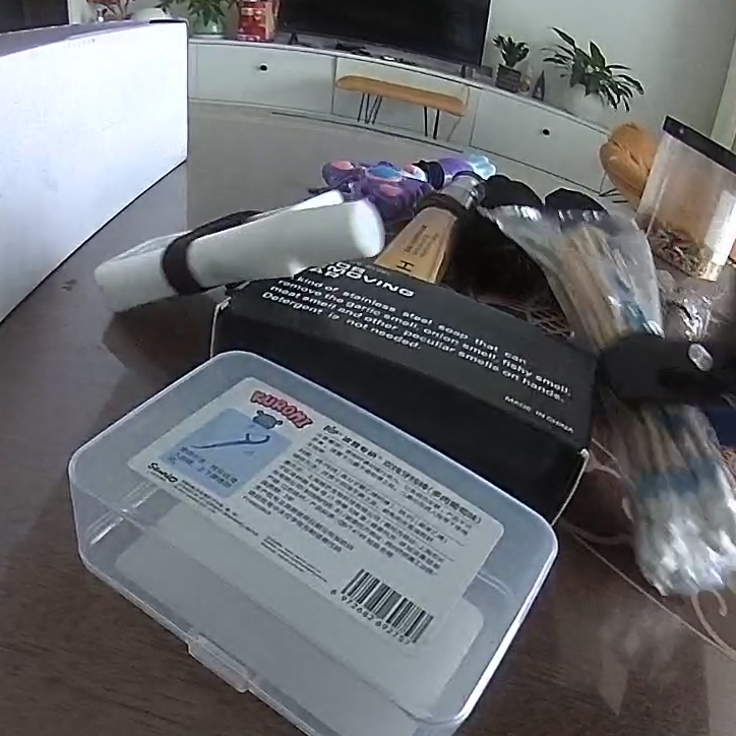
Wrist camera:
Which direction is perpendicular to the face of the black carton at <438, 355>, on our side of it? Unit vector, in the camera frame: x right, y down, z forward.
x=0.19, y=-0.82, z=-0.55
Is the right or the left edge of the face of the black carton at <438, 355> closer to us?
Left
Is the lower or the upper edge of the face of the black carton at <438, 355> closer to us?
Lower
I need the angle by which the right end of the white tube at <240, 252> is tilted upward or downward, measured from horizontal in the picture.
Up by 13°
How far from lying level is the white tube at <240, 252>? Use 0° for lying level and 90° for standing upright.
28°
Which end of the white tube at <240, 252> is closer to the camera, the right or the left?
Right
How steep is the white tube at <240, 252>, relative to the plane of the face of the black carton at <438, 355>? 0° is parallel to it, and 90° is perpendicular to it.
27°
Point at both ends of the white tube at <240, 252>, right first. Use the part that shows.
<384, 226> and <98, 290>
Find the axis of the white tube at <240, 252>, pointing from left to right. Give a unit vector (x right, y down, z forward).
x=0.89, y=-0.04, z=-0.45
